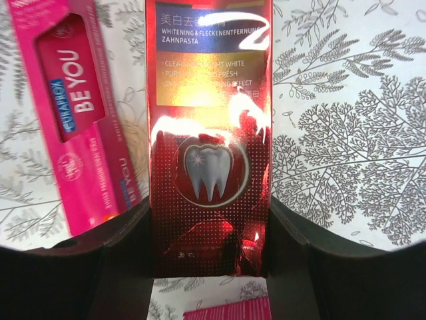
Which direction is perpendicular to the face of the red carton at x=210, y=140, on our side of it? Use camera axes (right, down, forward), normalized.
x=0.02, y=0.03, z=-1.00
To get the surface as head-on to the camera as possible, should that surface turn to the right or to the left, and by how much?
Turn it left by 1 degree
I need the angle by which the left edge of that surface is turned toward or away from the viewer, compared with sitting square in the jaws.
Toward by 2 degrees
